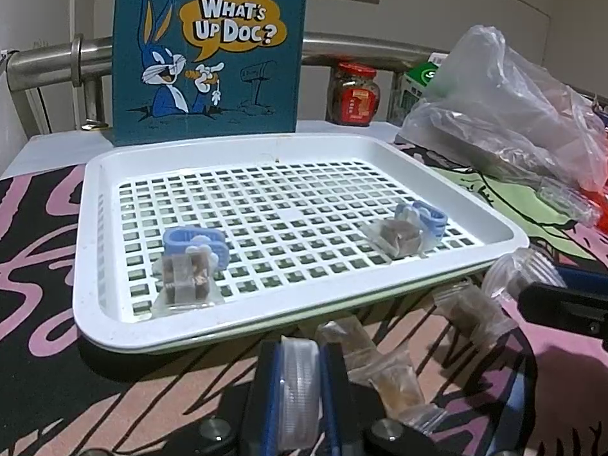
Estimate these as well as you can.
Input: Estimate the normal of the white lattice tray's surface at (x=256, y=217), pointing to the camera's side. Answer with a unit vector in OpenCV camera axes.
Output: [0.11, -0.86, -0.50]
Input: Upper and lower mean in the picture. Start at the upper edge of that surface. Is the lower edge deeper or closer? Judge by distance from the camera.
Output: closer
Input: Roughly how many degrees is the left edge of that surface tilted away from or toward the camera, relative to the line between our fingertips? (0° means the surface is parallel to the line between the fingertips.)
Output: 5° toward
